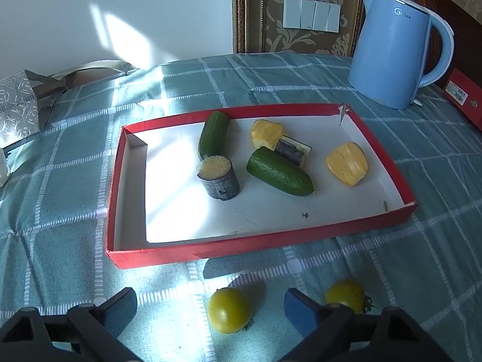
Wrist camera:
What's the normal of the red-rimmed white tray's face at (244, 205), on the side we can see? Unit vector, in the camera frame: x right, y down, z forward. (0.05, -0.67, -0.74)
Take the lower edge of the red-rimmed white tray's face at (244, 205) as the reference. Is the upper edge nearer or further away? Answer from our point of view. further away
